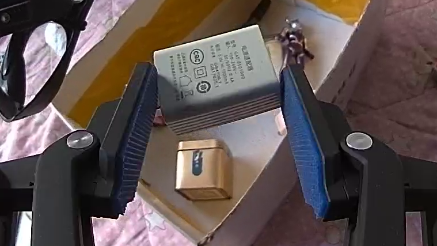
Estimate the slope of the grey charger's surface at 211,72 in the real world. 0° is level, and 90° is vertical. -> 13 degrees
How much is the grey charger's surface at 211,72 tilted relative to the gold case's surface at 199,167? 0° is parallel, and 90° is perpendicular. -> 13 degrees
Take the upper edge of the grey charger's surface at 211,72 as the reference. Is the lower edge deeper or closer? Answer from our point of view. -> closer
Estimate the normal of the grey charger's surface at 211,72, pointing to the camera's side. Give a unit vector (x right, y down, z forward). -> (-0.12, -0.27, -0.95)
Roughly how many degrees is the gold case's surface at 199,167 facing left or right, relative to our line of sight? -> 18 degrees left
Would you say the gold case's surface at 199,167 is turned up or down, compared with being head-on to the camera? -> up
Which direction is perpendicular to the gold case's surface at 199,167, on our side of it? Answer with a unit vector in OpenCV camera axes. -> (-0.26, -0.42, -0.87)
